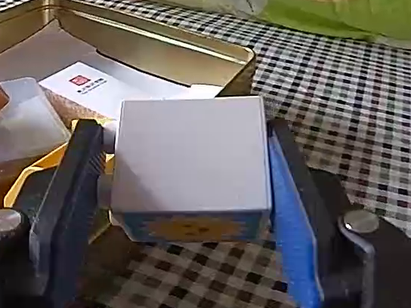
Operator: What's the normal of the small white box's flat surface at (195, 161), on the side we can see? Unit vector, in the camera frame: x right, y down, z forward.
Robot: [-0.04, -0.37, -0.93]
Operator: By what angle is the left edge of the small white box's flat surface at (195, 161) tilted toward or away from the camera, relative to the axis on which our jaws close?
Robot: 5° away from the camera.
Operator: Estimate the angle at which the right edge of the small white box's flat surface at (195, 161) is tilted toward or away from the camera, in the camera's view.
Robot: 4° toward the camera.
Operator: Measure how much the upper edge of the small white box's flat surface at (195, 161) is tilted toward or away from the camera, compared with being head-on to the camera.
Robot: 21° away from the camera.
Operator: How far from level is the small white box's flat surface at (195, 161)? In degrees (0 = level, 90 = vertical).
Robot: 31°.
